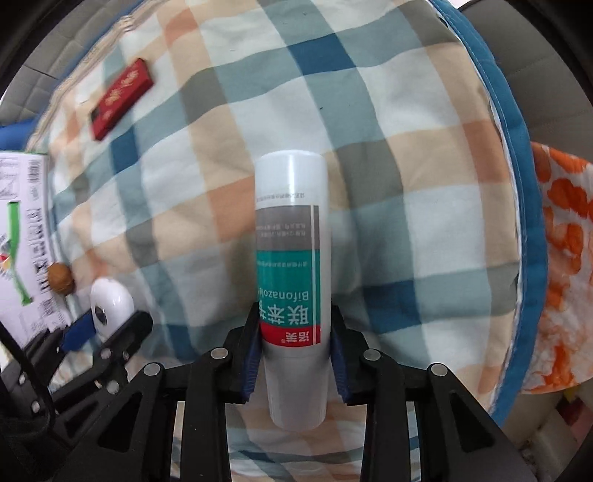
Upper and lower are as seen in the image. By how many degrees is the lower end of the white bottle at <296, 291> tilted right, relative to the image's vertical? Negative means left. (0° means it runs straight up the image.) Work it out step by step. Ends: lower <300, 430>; upper <291, 149>
Result: 2
